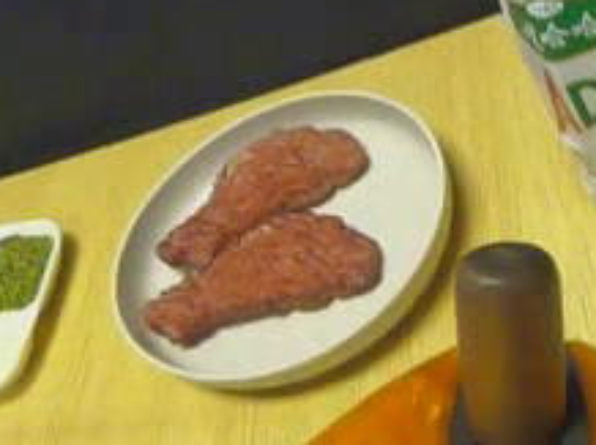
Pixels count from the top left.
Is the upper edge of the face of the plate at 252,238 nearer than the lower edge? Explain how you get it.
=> Normal (right, down, forward): [-0.49, -0.58, -0.66]
Result: nope
